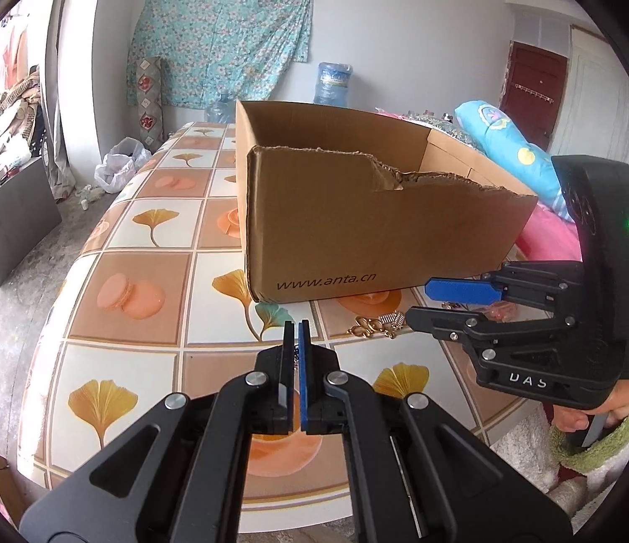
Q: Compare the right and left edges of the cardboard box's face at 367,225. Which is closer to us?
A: Left
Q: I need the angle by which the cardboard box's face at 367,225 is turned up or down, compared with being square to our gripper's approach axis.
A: 31 degrees down
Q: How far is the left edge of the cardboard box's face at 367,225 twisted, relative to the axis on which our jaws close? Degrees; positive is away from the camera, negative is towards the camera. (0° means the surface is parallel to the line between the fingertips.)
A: -12
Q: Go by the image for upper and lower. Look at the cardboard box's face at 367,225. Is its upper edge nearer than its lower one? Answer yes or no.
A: Yes
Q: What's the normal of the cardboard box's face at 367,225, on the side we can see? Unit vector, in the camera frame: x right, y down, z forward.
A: [0.26, 0.72, -0.64]
